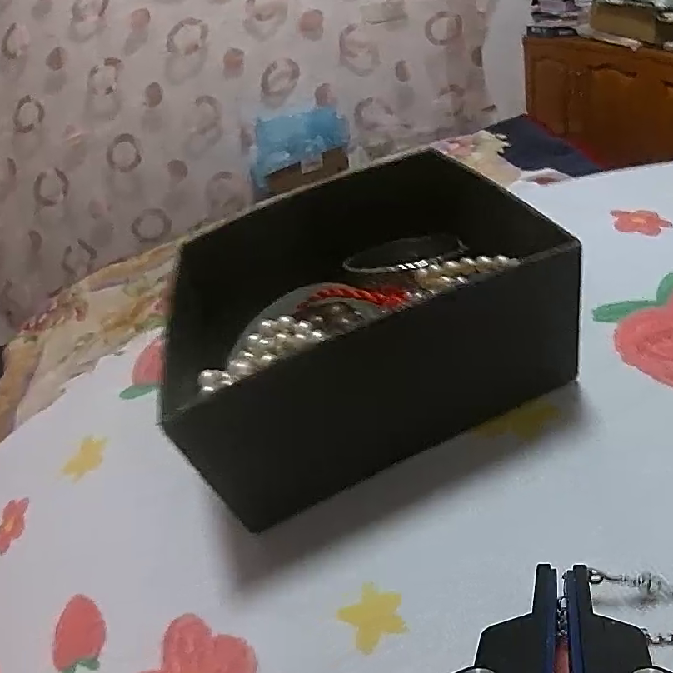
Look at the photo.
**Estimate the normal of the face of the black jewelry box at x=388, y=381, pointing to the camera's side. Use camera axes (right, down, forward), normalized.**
x=0.24, y=0.52, z=-0.82

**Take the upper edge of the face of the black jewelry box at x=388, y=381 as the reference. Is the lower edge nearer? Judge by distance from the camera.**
No.

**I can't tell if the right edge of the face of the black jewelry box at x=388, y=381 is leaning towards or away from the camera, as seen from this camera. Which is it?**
Away from the camera.

